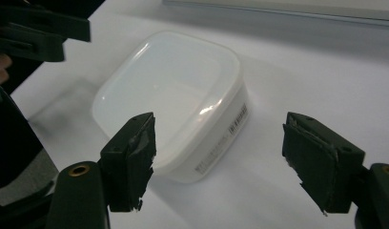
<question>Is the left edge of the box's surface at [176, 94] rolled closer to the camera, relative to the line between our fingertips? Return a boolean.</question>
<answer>False</answer>
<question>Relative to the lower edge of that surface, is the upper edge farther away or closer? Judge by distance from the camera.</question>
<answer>Farther away</answer>
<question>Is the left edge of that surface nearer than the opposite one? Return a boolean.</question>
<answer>False</answer>
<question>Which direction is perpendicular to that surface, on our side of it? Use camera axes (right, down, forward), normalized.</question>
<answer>x=-0.43, y=-0.45, z=-0.78</answer>
